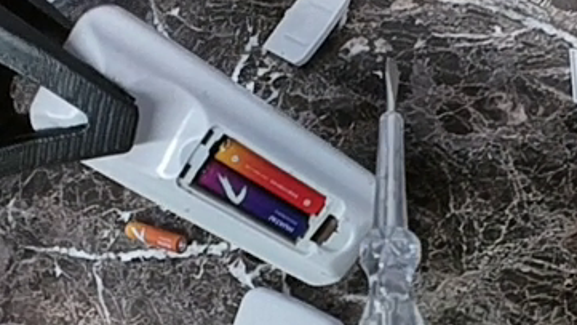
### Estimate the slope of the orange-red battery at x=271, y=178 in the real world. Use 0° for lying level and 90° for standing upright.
48 degrees.

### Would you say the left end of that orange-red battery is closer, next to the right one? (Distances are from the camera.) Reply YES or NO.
YES

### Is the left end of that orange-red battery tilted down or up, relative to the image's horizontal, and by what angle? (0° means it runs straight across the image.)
32 degrees up.

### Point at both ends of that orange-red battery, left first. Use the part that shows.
x=220, y=146 and x=322, y=209

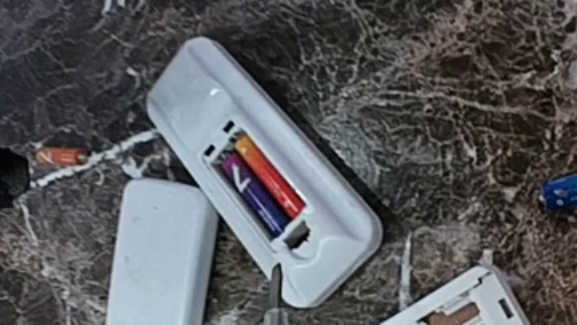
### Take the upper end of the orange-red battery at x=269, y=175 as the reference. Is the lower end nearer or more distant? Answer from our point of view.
Nearer.

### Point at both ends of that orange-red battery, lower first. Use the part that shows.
x=299, y=213 and x=238, y=138

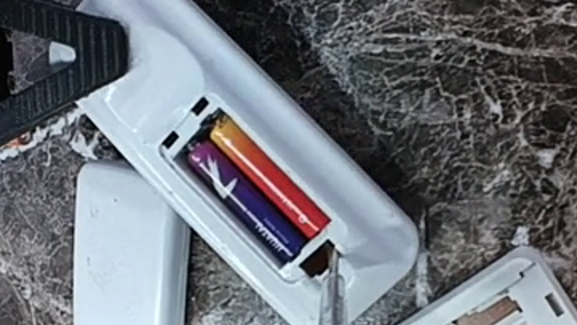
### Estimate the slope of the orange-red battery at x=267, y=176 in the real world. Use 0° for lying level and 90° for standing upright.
15 degrees.

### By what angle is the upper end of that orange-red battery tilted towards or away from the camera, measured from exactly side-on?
3 degrees away from the camera.

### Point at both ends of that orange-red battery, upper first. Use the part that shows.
x=215, y=121 and x=320, y=231

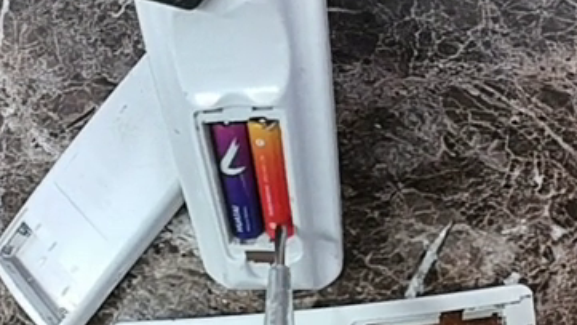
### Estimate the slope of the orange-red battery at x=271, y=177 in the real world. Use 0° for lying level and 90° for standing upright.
45 degrees.

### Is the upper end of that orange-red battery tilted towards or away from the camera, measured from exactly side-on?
Towards the camera.

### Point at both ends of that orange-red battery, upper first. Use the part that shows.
x=262, y=118 and x=281, y=235

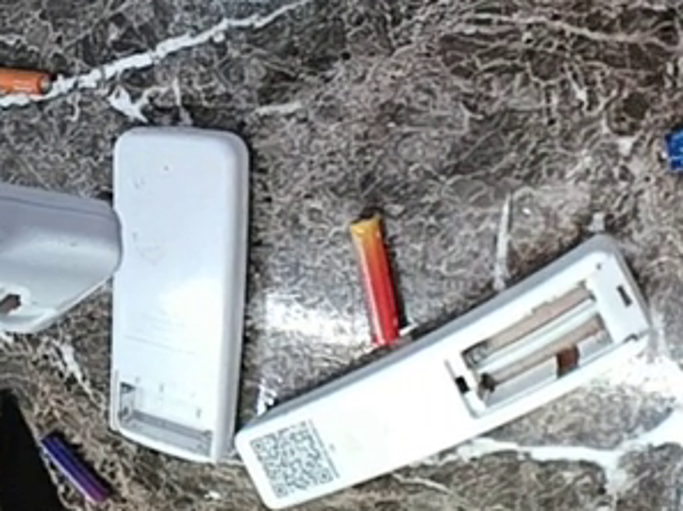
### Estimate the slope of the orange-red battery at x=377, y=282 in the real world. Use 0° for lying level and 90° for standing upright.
1 degree.

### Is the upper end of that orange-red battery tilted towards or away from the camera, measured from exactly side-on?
Towards the camera.

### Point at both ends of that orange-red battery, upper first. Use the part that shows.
x=365, y=219 and x=388, y=344

